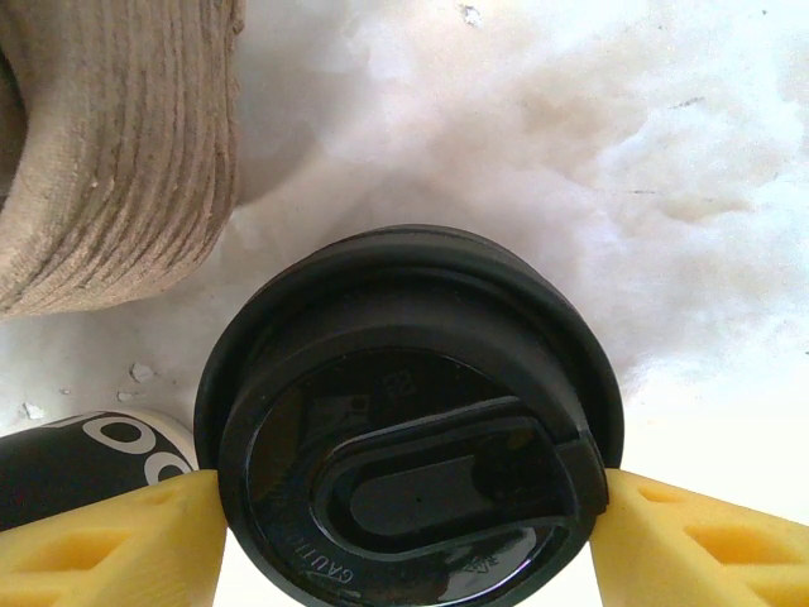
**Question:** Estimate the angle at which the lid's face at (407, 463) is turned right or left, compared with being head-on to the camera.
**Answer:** Left by 3 degrees.

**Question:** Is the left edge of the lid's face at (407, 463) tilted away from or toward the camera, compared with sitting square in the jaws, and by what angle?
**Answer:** Away by 3 degrees.

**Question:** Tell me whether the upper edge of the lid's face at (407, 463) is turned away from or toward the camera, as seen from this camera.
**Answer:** Toward.

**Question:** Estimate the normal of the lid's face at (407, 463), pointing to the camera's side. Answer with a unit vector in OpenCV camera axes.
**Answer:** [-0.05, 0.28, -0.96]

